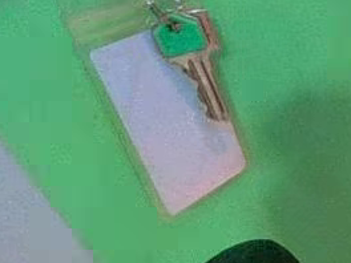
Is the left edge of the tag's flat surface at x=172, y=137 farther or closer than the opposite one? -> closer
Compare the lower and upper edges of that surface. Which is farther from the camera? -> lower
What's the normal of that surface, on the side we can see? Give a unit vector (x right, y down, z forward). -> (0.43, 0.15, -0.89)
